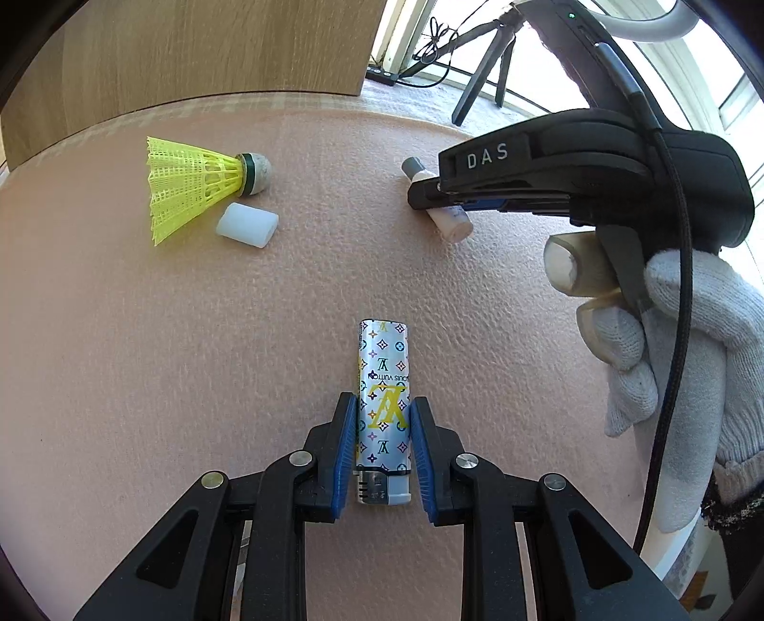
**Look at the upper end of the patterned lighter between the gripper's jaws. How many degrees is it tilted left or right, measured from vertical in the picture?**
2 degrees right

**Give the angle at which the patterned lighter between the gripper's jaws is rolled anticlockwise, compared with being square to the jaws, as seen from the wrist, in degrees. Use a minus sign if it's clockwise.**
-2

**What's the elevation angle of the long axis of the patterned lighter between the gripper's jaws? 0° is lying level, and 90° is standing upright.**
4 degrees

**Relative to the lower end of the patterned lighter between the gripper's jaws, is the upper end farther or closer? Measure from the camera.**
Farther

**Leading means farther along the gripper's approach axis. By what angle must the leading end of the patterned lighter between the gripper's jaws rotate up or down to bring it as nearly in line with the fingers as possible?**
Turn it 47 degrees down

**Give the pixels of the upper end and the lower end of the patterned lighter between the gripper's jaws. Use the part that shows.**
(386, 319) and (380, 504)

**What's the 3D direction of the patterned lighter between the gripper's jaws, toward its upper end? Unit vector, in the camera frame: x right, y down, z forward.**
x=0.03, y=-0.86, z=0.50

